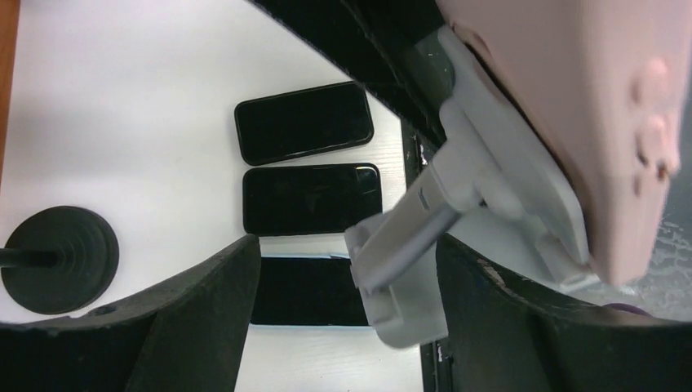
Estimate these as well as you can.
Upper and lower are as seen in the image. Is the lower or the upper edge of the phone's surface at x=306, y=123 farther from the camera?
the upper edge
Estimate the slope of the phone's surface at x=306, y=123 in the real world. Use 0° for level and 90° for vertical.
1°
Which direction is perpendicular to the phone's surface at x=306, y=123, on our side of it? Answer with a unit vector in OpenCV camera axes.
(0.00, -0.16, -0.99)
